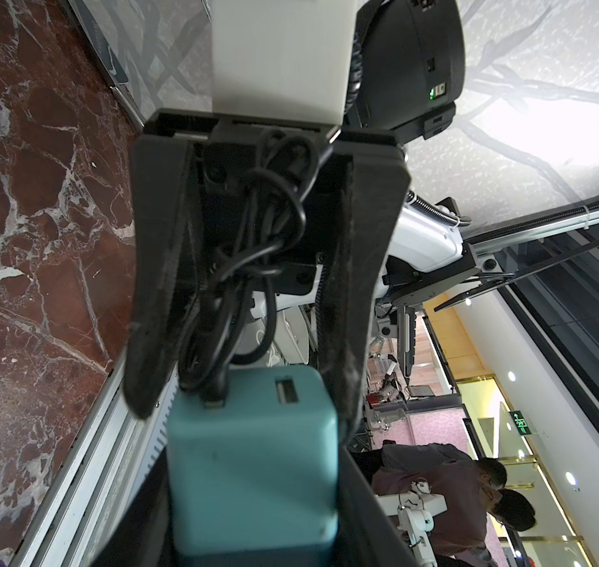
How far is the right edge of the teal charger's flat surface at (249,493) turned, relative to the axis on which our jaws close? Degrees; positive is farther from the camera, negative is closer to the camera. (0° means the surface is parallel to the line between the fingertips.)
3
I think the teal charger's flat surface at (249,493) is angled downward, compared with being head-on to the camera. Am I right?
yes
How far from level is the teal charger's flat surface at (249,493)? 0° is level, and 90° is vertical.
70°
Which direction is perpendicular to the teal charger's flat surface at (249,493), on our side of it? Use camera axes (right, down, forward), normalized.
x=0.18, y=0.11, z=-0.98
